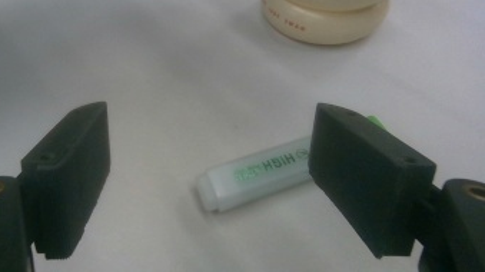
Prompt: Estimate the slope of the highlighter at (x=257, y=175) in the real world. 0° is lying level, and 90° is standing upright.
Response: 0°.

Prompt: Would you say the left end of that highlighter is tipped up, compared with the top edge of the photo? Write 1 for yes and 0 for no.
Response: 0

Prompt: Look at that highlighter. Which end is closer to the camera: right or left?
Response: Left.

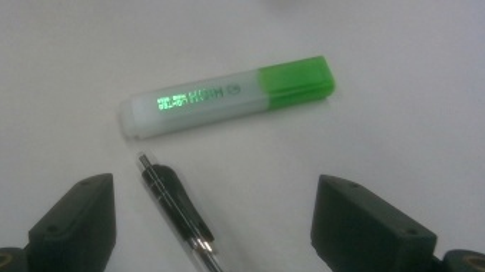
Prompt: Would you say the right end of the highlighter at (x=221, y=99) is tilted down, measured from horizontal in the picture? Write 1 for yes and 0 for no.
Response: 0

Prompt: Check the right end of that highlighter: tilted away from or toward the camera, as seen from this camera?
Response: Away.

